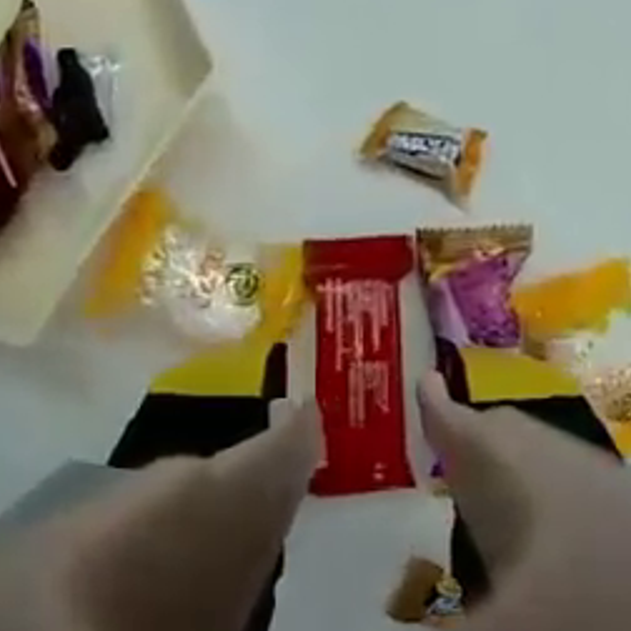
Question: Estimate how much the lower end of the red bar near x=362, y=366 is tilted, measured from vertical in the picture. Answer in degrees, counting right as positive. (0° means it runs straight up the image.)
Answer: 4

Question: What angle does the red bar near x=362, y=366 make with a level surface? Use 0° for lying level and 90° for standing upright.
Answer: 2 degrees

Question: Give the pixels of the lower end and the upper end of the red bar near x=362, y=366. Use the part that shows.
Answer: x=371, y=493 and x=353, y=237

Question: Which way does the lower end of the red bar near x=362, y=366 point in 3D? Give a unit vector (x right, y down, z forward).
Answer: (0.04, 0.99, -0.10)

